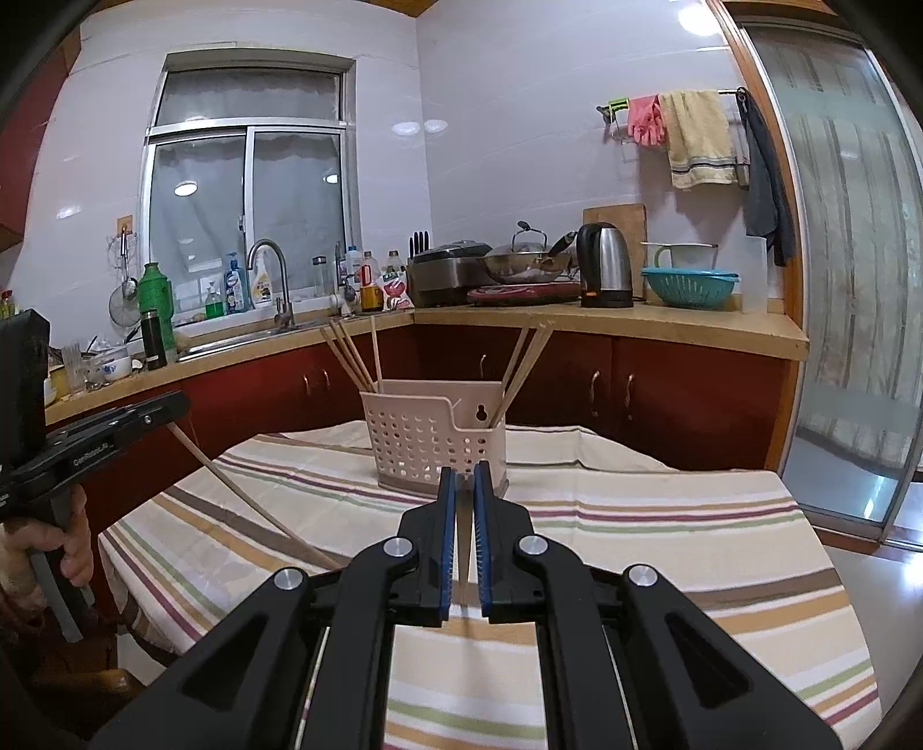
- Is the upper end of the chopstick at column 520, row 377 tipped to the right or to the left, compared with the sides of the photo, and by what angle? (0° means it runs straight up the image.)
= right by 29 deg
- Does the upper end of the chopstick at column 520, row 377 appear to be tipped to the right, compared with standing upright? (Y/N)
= Y
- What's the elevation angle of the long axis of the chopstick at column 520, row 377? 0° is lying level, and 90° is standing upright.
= 60 deg
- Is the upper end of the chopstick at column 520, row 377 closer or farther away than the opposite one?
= closer
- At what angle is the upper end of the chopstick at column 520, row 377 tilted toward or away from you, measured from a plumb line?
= toward by 13 deg
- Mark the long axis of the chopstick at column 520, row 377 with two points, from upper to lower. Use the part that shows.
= column 548, row 324 and column 491, row 429
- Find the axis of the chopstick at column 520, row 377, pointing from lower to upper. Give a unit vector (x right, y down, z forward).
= (0.36, -0.80, -0.48)
